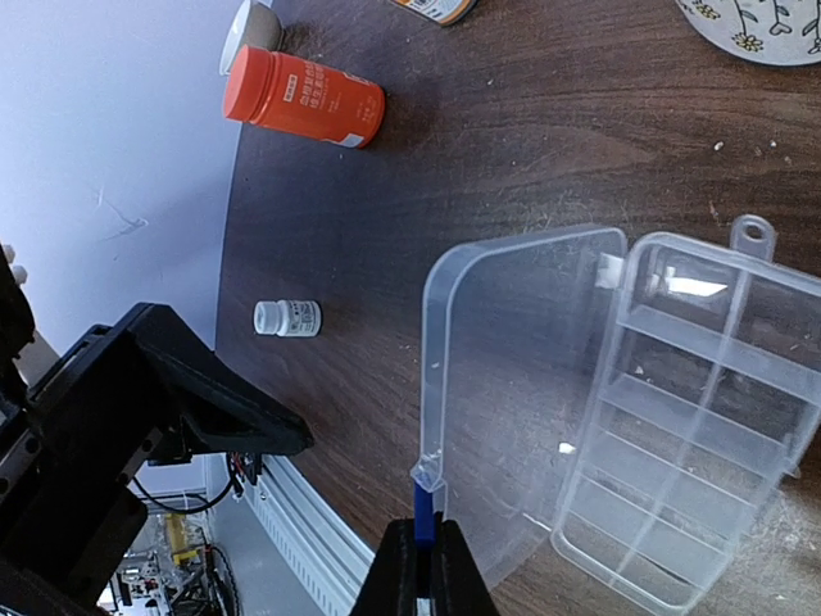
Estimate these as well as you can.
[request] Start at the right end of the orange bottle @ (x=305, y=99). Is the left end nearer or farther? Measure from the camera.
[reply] Nearer.
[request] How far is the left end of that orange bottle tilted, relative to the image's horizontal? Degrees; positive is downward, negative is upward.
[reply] -17
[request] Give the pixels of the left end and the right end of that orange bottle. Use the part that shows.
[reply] (x=229, y=77) and (x=379, y=124)
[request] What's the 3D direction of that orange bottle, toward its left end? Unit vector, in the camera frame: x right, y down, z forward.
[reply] [-0.78, -0.07, -0.63]
